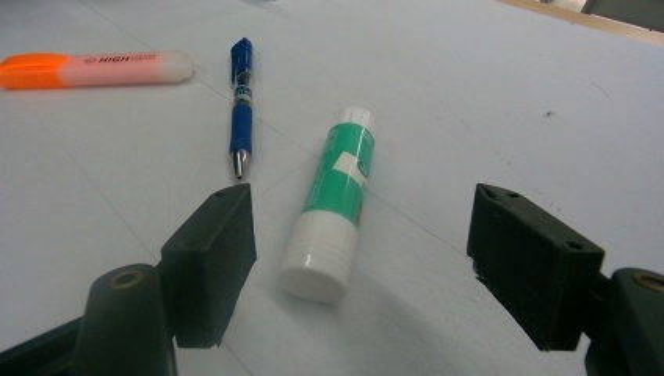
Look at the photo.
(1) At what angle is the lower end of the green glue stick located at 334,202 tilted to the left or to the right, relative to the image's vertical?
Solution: left by 17 degrees
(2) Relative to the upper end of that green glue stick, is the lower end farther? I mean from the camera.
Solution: no
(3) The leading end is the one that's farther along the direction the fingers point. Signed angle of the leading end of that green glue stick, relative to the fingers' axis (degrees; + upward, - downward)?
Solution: 31
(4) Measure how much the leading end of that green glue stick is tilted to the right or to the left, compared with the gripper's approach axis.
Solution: right by 16 degrees
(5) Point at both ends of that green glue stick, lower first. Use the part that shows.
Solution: 306,298 and 362,109
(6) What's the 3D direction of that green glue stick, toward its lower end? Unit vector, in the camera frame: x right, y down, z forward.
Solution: (-0.23, 0.73, -0.65)
